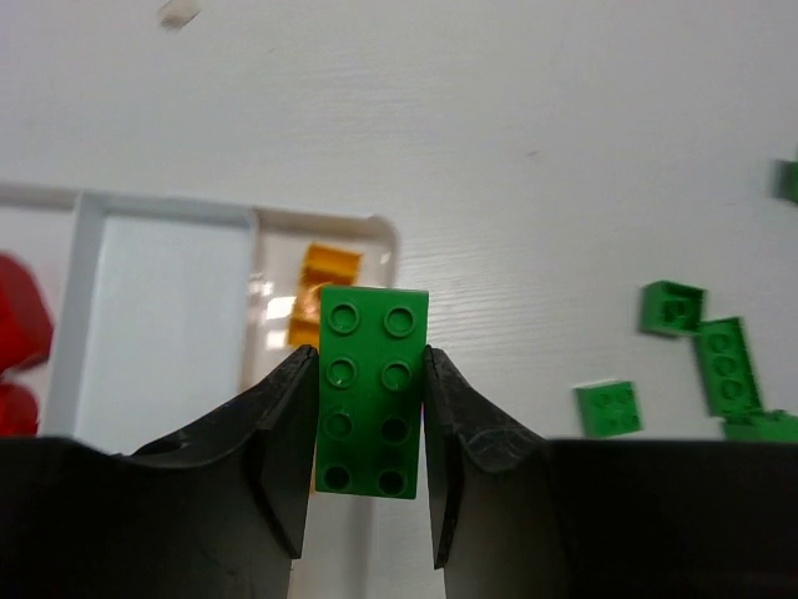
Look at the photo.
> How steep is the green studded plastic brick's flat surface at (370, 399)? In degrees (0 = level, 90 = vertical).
12°
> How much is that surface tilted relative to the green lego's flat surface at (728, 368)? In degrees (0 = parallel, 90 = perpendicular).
10°
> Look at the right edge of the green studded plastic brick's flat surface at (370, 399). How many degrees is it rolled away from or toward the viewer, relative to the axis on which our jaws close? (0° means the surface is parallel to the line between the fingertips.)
2° away
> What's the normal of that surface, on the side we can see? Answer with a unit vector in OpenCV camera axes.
(0.04, 0.04, -1.00)
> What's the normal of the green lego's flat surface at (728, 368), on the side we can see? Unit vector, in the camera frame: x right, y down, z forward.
(0.02, -0.13, -0.99)
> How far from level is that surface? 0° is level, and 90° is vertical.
6°
